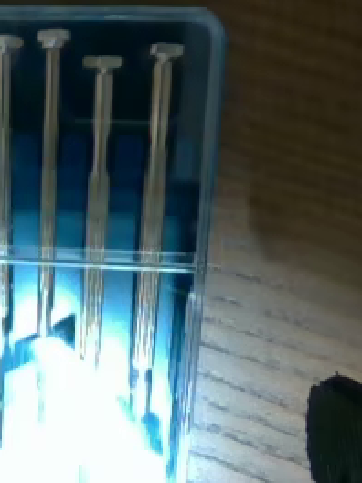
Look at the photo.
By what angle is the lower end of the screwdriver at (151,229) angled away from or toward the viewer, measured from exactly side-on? 16 degrees away from the viewer
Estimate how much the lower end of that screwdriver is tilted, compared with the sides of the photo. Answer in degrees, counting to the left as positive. 4
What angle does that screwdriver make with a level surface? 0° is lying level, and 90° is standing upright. 0 degrees
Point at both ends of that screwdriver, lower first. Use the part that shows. (138,418) and (164,44)
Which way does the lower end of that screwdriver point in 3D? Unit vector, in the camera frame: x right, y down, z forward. (-0.08, 0.96, 0.26)
